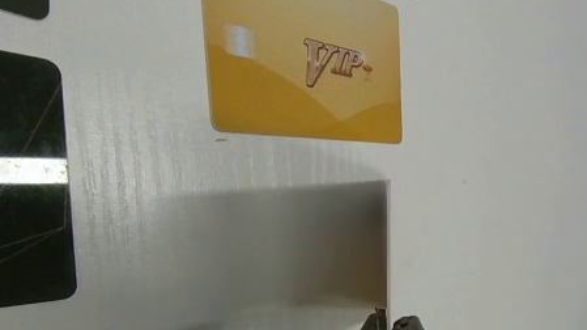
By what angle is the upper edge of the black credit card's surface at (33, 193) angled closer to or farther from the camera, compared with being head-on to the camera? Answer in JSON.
{"direction": "farther", "degrees": 2}
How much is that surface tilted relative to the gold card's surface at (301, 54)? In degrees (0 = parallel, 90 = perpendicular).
1 degree
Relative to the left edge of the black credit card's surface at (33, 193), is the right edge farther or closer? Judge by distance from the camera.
farther
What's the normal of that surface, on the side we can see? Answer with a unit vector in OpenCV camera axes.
[0.64, -0.06, -0.77]
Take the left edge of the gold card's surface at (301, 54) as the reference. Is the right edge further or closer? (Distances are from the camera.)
further
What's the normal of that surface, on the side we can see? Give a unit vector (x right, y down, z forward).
[0.63, -0.07, -0.77]
